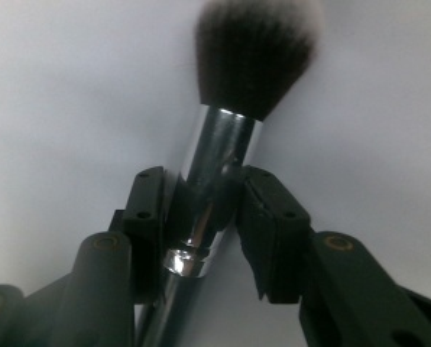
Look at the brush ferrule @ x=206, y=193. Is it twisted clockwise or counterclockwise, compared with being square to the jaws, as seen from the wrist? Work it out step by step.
Ends: upper x=231, y=112; lower x=181, y=275
Axis, lower to upper (right, down, forward): (0.29, -0.93, -0.24)
Fingers: (-0.13, -0.31, 0.94)
Result: CW.
